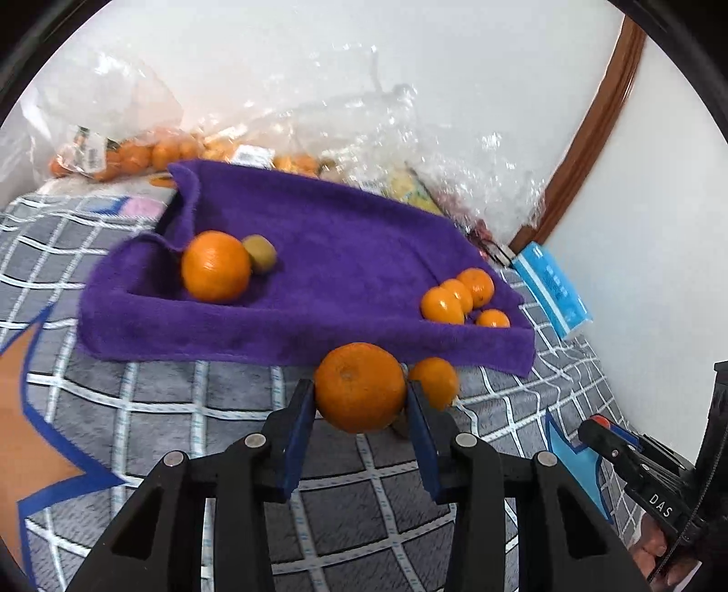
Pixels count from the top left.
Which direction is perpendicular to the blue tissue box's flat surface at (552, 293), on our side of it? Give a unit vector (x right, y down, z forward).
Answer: (-0.83, -0.10, -0.54)
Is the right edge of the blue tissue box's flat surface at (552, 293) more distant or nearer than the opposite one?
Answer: Nearer.
